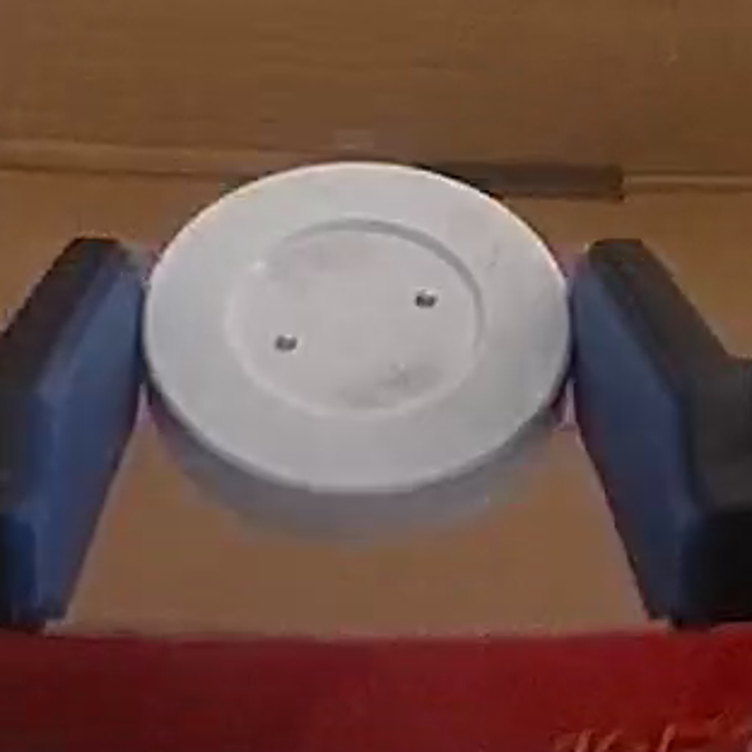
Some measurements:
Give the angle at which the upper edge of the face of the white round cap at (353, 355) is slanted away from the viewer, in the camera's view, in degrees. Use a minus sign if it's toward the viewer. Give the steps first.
Normal (right, down, forward): (-0.01, -0.53, -0.85)
Result: 32
